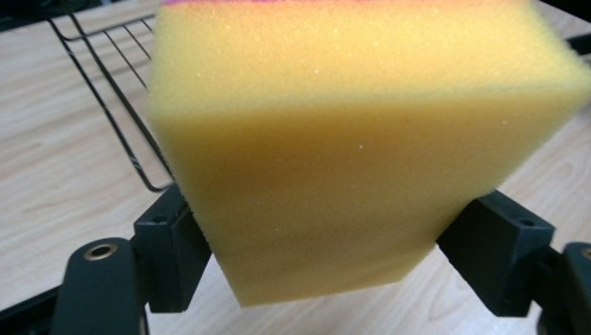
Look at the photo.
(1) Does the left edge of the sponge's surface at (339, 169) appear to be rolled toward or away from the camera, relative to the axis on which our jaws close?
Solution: Toward.
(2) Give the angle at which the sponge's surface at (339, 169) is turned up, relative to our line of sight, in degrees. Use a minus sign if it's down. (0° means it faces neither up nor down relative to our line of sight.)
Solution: -56
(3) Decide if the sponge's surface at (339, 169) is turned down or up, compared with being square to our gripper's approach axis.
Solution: Down.
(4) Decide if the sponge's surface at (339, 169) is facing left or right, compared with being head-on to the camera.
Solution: Right.
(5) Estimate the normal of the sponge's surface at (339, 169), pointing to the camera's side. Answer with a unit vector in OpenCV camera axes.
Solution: [0.14, 0.80, -0.58]
